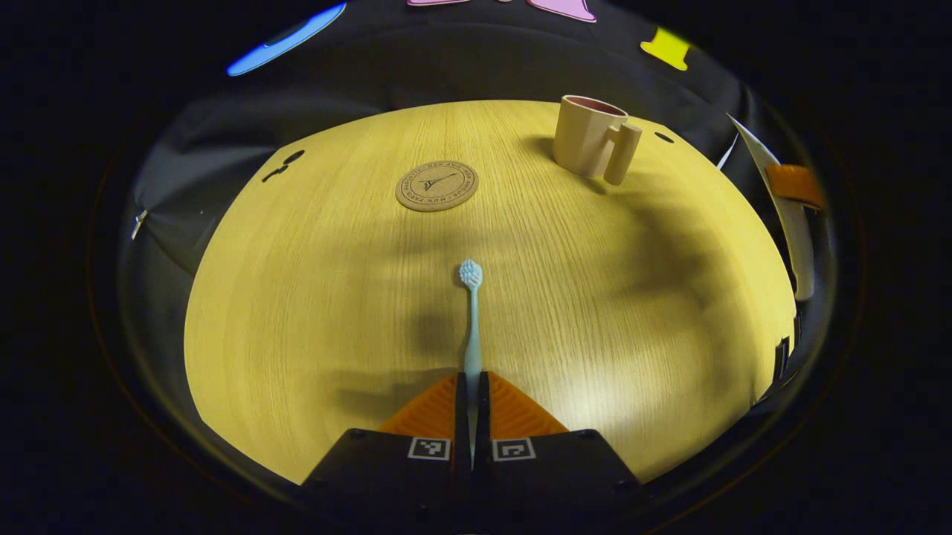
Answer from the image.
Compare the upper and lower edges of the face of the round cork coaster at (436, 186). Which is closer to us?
The lower edge.
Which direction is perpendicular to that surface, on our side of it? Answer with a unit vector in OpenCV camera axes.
(-0.04, -0.50, -0.87)
